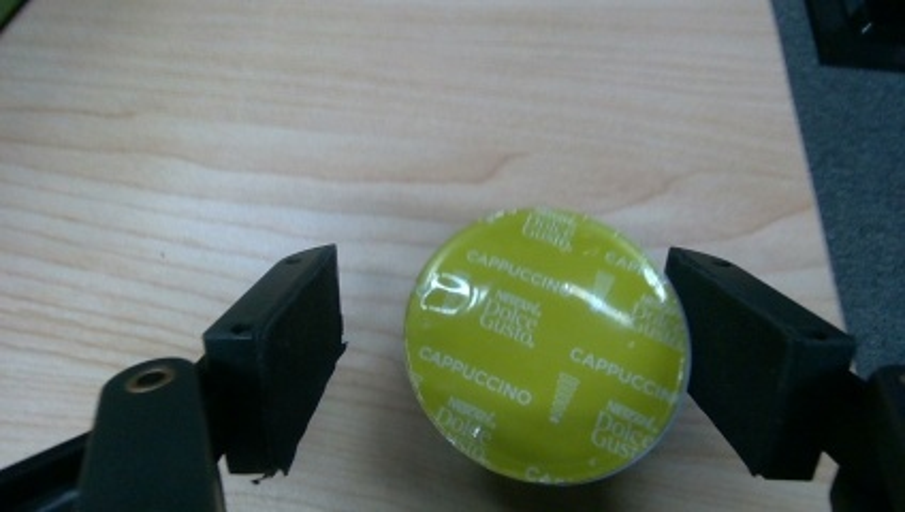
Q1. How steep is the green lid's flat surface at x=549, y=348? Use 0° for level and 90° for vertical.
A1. 16°

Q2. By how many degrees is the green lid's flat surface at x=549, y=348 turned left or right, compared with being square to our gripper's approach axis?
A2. 7° left

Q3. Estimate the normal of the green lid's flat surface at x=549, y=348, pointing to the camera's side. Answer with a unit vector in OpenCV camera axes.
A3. x=-0.10, y=-0.19, z=-0.98

